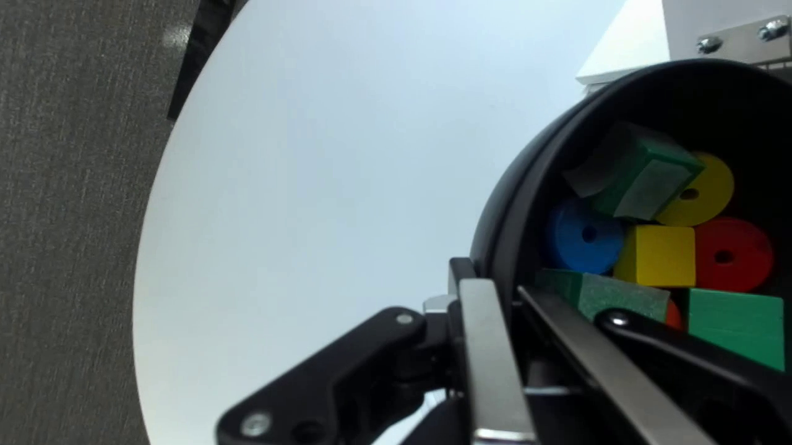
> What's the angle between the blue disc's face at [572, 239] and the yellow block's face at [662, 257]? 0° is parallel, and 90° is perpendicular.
6 degrees
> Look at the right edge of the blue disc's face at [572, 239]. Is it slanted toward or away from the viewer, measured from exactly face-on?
Away
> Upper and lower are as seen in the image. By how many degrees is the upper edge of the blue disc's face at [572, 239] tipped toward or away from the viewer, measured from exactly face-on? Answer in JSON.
{"direction": "away", "degrees": 1}
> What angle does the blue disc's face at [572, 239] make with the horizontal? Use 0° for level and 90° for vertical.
16 degrees
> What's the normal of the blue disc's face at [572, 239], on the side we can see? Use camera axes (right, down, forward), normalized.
x=0.11, y=-0.05, z=-0.99
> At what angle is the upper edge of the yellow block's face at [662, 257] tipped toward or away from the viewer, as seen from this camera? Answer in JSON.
{"direction": "away", "degrees": 5}
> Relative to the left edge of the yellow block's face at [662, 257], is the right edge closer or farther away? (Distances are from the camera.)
Farther away
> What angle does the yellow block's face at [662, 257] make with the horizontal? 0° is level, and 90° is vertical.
21 degrees
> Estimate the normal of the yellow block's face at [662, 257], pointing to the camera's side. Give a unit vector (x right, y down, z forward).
x=0.07, y=-0.14, z=-0.99
